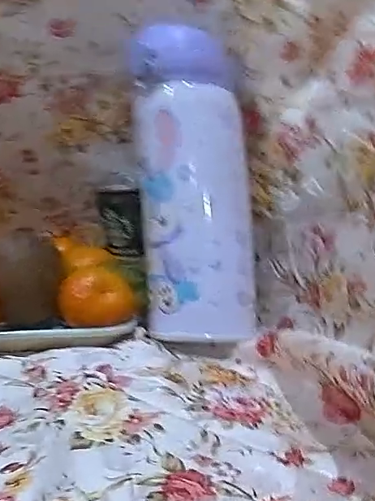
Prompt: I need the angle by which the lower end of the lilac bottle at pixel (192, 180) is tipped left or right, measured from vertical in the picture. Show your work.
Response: Ends: lower (201, 341); upper (171, 23)
Result: 5° right

